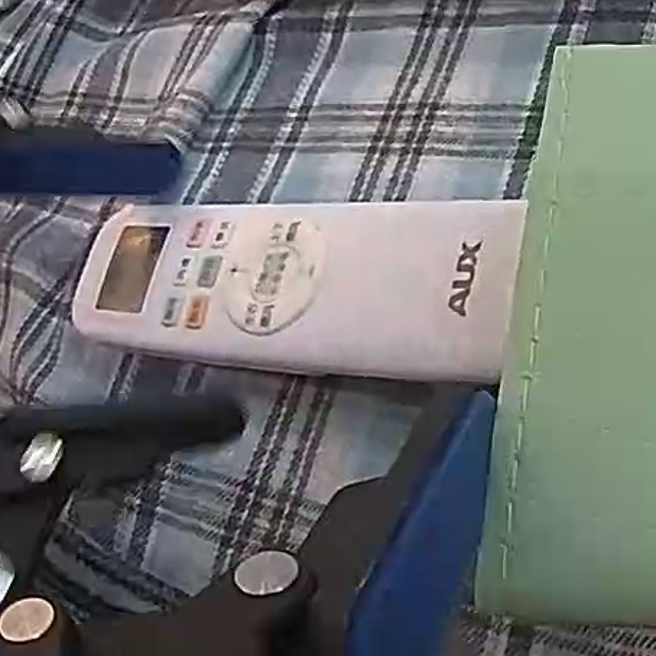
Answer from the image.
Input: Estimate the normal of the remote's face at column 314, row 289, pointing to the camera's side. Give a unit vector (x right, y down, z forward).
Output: x=-0.53, y=-0.37, z=-0.77
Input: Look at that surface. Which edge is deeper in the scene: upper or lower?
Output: The upper edge.
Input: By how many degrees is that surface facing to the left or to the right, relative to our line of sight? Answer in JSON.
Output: {"direction": "left", "degrees": 36}
